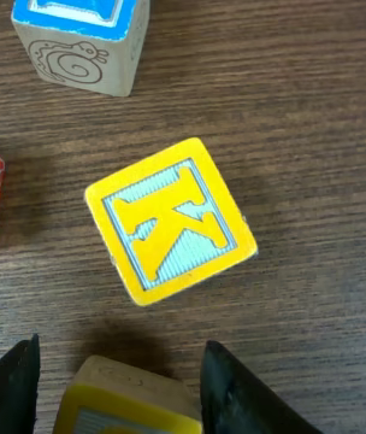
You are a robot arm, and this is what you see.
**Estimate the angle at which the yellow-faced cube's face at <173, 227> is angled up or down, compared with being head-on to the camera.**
Up by 6 degrees.

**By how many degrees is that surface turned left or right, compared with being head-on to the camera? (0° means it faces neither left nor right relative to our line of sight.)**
Right by 4 degrees.

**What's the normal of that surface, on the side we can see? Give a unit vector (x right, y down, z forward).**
[0.10, -0.13, -0.99]

